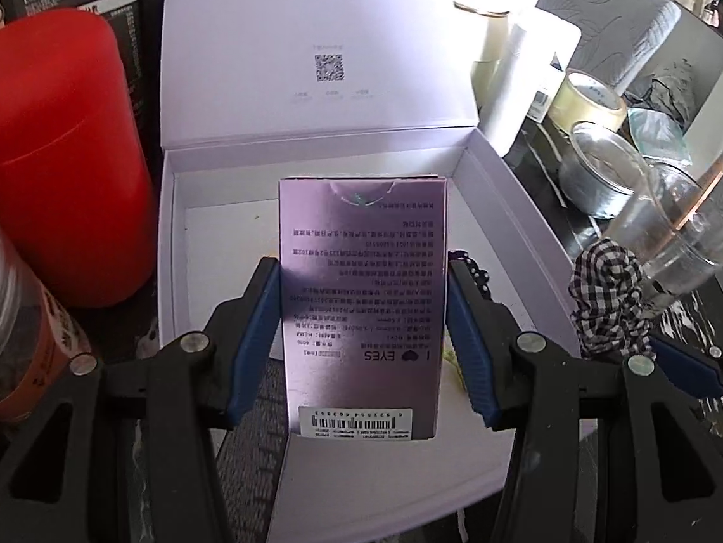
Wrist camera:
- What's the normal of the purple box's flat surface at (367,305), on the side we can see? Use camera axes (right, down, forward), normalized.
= [-0.05, 0.20, -0.98]
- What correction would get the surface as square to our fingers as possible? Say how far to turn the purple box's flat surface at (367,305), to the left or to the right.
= Turn it 4° to the right.
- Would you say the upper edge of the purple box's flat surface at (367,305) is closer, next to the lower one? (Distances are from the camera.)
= Yes.
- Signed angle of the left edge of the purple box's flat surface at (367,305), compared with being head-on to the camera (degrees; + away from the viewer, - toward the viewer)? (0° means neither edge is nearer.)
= 2
